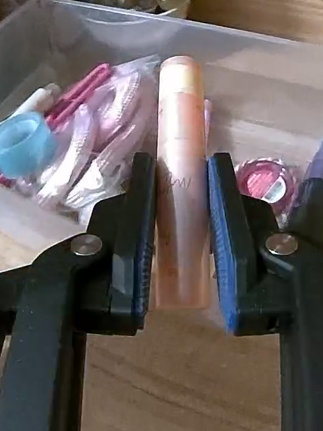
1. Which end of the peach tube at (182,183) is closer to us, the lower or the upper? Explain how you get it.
Ends: upper (179,56); lower (185,309)
Axis, lower to upper (right, down, forward): [0.00, -0.97, 0.26]
Result: lower
